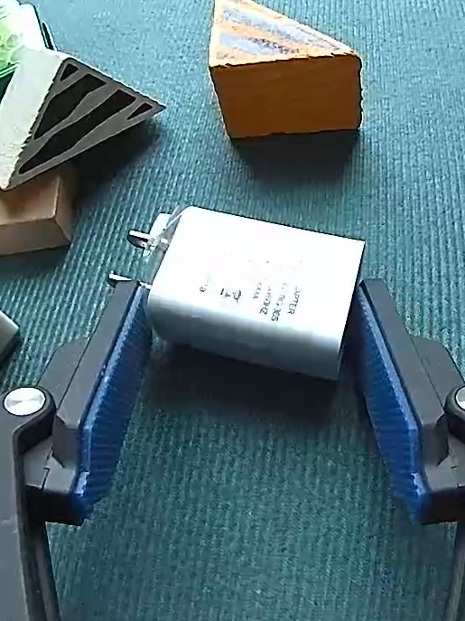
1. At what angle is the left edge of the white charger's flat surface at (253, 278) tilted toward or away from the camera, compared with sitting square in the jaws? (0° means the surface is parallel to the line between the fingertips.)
6° away
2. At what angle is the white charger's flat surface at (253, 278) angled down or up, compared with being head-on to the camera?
25° up
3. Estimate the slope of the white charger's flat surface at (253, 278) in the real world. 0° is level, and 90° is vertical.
5°
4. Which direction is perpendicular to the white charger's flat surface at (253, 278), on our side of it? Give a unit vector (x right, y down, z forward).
(-0.14, -0.37, -0.92)
